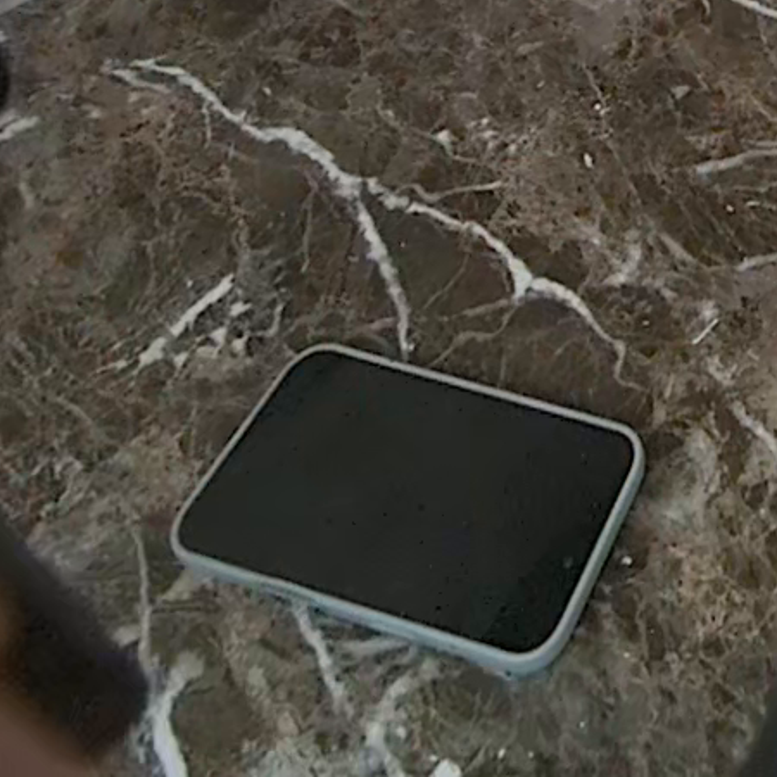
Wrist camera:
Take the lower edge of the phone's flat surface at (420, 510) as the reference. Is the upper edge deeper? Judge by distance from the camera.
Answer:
Yes
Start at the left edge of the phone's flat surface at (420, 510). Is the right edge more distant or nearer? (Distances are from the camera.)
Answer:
Nearer
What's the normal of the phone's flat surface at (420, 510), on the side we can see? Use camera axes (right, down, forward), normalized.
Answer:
(-0.29, -0.49, -0.82)
